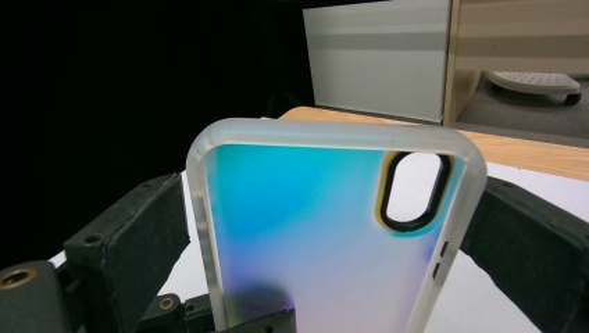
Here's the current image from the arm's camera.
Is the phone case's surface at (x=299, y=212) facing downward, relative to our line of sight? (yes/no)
yes
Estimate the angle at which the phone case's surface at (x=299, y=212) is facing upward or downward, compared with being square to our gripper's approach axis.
down by 14°
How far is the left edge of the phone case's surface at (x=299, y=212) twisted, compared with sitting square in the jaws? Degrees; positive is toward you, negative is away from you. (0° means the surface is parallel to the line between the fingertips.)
0
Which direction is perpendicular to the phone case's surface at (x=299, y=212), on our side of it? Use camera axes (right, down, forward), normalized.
(0.01, 0.53, -0.85)
